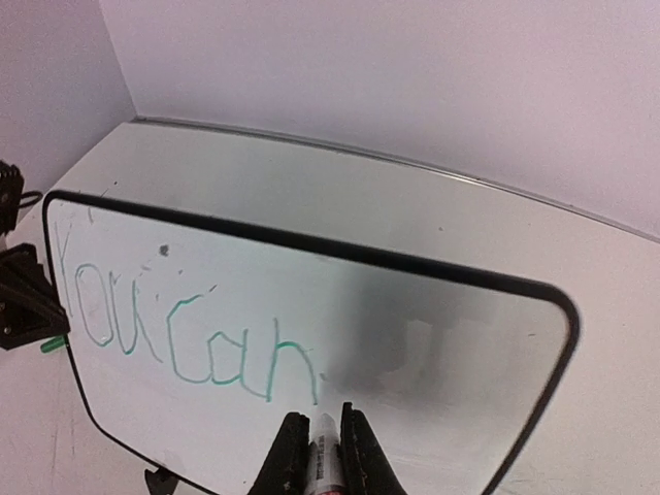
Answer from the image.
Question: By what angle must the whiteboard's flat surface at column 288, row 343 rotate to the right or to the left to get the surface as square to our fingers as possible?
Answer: Turn it right by 18 deg

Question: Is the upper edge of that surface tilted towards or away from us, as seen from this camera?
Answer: Towards

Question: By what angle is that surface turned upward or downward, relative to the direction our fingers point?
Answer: Up by 10 deg

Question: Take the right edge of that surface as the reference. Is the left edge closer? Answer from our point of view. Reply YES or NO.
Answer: NO

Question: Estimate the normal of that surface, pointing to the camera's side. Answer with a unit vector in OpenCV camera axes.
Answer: (-0.28, 0.26, -0.92)

